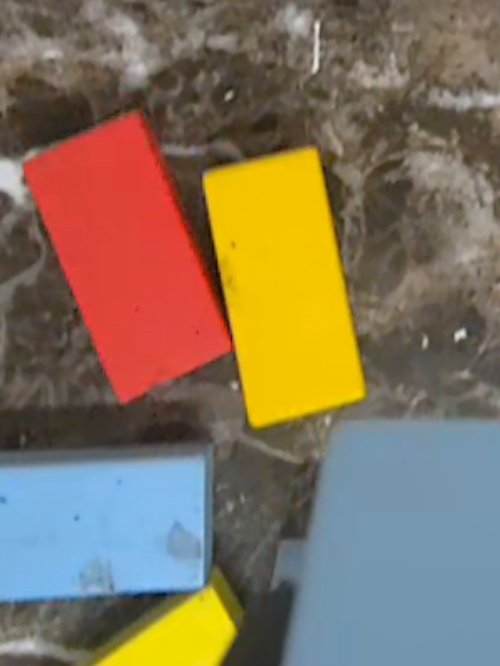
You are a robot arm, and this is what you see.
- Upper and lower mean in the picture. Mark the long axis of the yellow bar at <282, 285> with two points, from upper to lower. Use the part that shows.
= <255, 159> and <310, 415>
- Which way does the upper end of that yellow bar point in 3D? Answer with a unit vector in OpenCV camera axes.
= (-0.25, -0.96, -0.13)
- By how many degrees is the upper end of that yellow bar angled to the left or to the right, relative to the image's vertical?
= Left by 12°.
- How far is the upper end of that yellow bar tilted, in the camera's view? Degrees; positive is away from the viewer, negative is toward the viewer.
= -6
